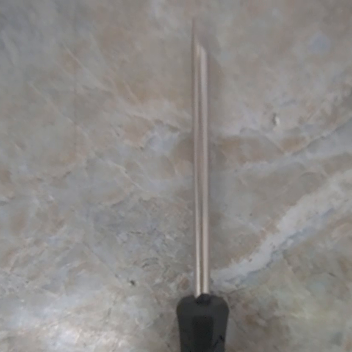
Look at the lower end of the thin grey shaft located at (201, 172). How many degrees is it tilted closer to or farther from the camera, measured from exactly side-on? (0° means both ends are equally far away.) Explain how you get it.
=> Ends: lower (202, 294); upper (199, 20)
Axis, upper to lower (right, down, forward): x=0.01, y=0.99, z=-0.11
Result: 8° closer.
